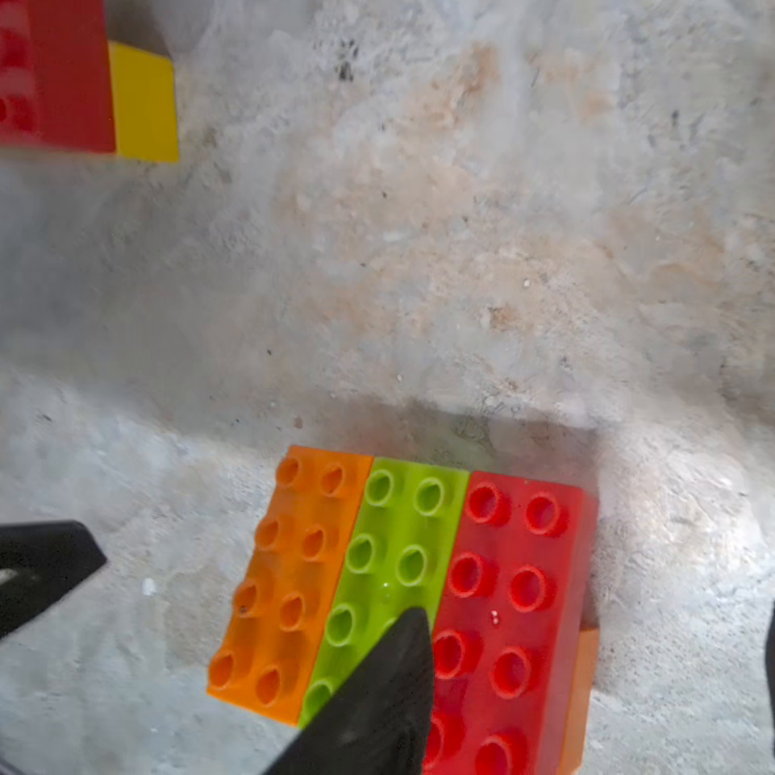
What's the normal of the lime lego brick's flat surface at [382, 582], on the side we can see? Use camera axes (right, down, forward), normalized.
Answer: [-0.61, -0.21, -0.76]
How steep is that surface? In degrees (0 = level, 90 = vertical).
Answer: 25 degrees.
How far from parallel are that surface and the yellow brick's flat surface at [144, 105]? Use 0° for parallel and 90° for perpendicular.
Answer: 88 degrees.
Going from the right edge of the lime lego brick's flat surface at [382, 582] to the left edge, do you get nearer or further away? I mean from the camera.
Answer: Further away.
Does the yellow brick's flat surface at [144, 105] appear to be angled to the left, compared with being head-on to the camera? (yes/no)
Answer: No.
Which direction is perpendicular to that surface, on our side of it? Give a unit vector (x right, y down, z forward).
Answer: [0.77, 0.13, -0.62]
